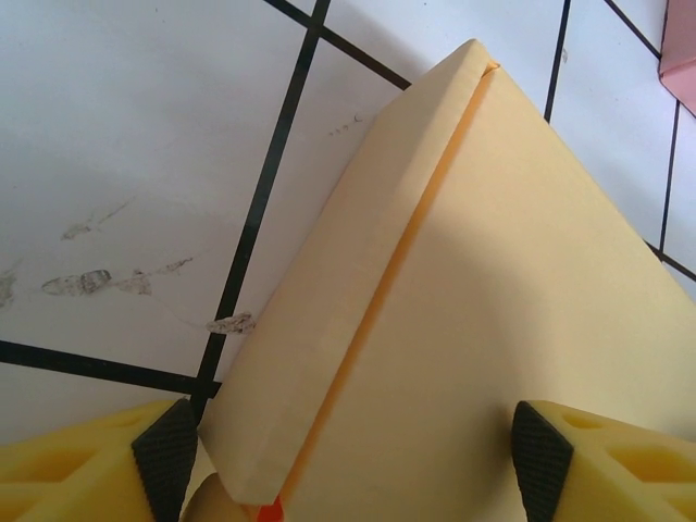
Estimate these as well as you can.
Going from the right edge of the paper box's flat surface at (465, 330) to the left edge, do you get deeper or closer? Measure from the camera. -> Closer.
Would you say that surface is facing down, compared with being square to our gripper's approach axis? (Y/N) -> N
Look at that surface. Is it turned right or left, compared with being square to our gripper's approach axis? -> Right.
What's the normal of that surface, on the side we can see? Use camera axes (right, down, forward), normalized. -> (0.50, -0.03, -0.86)
